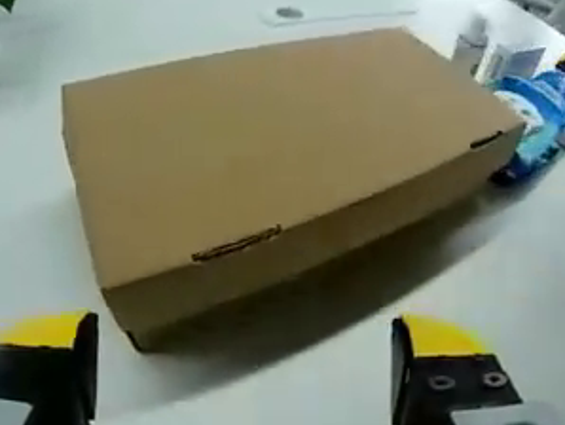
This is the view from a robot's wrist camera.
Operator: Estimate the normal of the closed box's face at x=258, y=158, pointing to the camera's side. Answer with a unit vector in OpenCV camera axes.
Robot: [0.11, -0.61, -0.78]
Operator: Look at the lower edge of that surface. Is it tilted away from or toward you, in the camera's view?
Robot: Toward.
